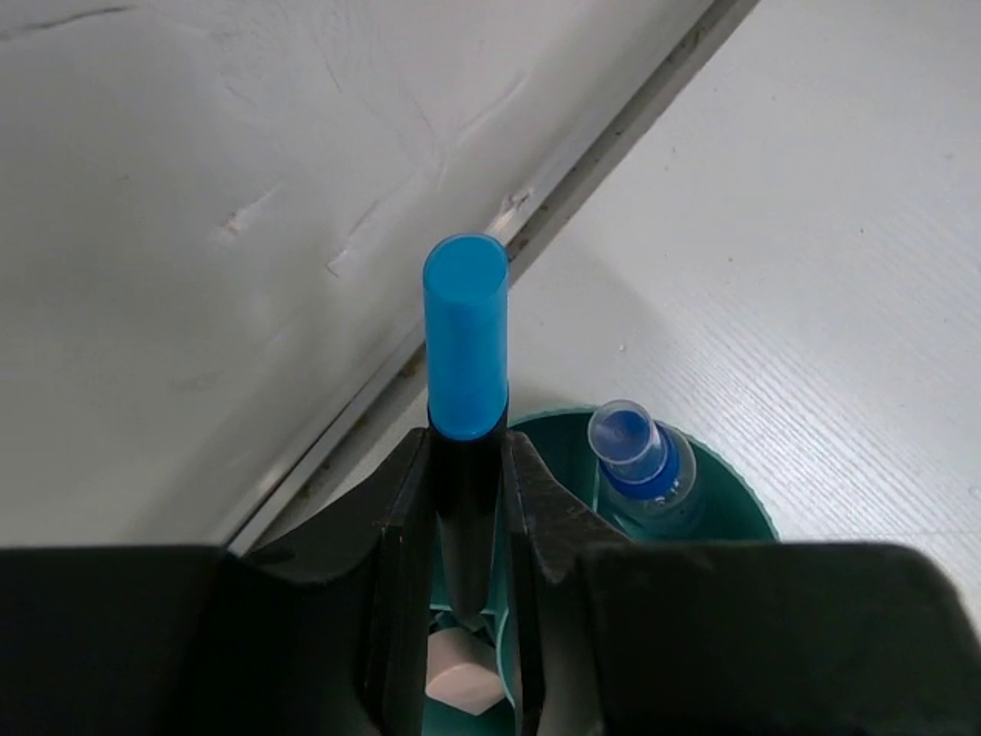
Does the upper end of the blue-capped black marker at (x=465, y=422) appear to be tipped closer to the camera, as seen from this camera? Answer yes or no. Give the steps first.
Ends: upper (x=461, y=235); lower (x=469, y=618)
Axis, lower to upper (right, down, forward): x=0.01, y=-0.76, z=-0.65
Result: Yes.
